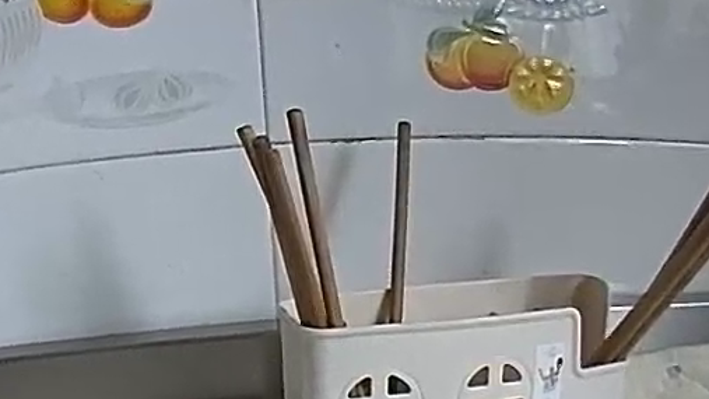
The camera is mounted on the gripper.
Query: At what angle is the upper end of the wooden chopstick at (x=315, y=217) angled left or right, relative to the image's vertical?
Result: left by 11°
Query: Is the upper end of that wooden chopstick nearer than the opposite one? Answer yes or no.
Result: yes
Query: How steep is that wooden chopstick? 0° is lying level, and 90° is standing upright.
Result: 81°
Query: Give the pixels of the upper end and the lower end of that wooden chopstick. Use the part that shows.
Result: (x=293, y=108) and (x=335, y=327)
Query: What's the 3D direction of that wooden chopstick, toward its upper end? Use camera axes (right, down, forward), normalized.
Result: [-0.16, -0.96, -0.22]
